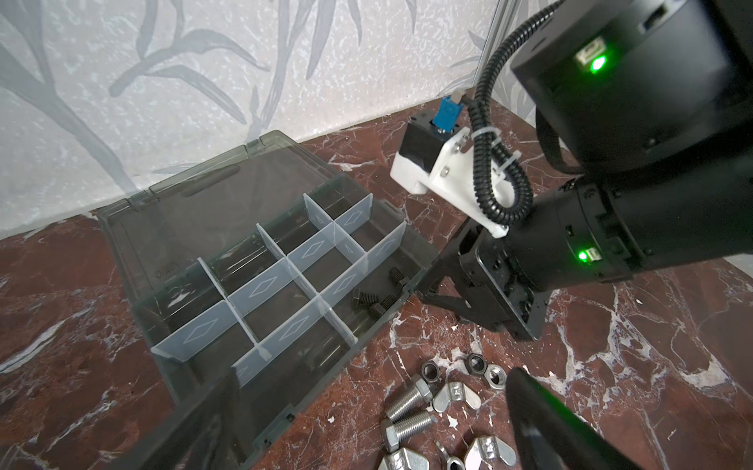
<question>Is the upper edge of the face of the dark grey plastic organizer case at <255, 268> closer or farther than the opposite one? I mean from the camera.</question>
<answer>Farther</answer>
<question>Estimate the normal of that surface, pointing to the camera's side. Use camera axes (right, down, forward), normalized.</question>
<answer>x=0.07, y=-0.59, z=-0.81</answer>
